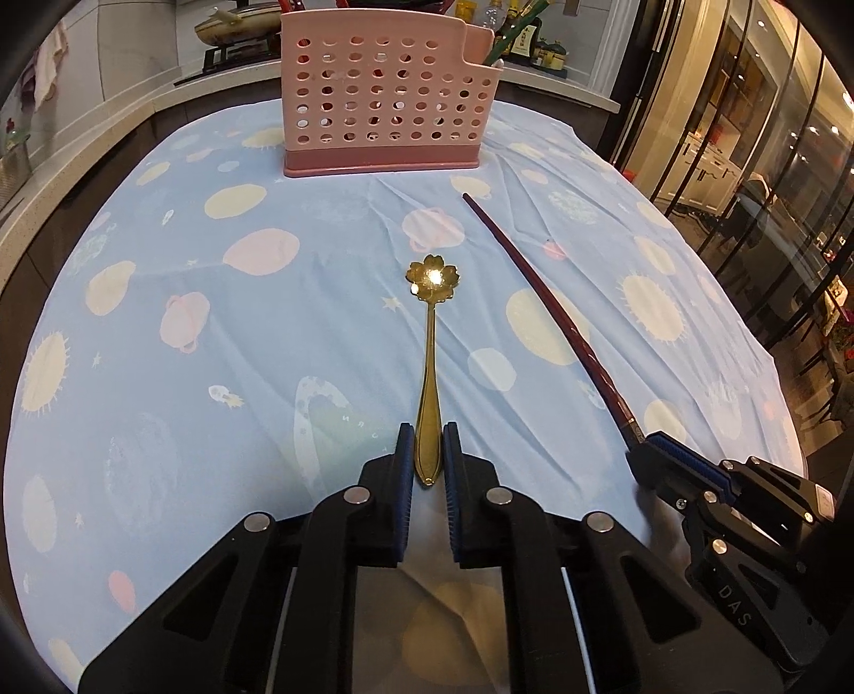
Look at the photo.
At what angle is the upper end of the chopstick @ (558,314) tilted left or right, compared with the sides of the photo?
35° left
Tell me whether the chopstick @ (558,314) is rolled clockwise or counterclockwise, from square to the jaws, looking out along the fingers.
counterclockwise
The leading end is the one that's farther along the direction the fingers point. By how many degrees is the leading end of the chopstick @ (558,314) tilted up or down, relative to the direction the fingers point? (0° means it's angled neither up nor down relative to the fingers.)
44° up
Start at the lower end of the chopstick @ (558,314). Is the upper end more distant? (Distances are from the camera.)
yes
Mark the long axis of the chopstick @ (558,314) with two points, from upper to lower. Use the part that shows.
(464,194) and (637,443)
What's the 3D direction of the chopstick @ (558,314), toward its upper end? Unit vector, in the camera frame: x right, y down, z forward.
[-0.37, -0.80, 0.47]
